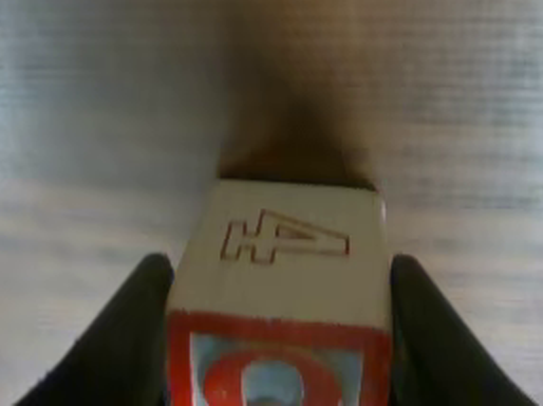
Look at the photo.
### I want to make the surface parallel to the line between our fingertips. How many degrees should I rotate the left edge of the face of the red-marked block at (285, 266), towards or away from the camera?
turn it away from the camera by 2°

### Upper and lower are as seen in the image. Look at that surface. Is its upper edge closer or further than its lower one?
further

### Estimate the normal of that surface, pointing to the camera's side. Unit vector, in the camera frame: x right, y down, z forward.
(0.04, -0.87, -0.50)

